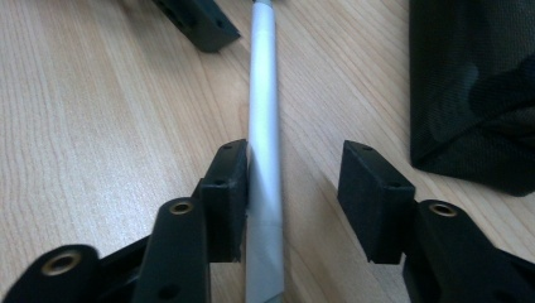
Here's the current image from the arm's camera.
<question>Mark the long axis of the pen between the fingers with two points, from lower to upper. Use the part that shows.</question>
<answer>(265, 302) and (263, 0)</answer>
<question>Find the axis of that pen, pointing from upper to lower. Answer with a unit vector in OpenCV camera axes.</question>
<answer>x=0.01, y=0.90, z=-0.43</answer>
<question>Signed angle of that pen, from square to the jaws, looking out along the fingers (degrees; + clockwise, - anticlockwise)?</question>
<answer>-1</answer>
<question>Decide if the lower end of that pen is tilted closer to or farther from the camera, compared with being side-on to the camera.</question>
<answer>Closer</answer>
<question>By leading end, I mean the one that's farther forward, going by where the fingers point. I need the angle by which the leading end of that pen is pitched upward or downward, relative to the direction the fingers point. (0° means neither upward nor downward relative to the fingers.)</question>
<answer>Up by 47 degrees</answer>
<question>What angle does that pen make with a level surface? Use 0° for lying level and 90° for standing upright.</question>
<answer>0 degrees</answer>
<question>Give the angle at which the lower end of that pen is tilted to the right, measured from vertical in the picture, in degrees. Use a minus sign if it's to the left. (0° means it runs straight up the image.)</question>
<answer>0</answer>
